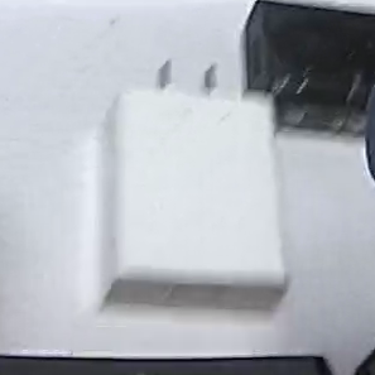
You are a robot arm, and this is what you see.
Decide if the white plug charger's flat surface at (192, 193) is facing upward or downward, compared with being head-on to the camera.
Up

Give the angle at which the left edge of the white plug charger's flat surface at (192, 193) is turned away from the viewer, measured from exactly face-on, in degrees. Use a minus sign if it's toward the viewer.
-13

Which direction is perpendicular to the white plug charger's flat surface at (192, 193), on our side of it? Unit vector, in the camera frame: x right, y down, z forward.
x=0.20, y=-0.44, z=-0.87

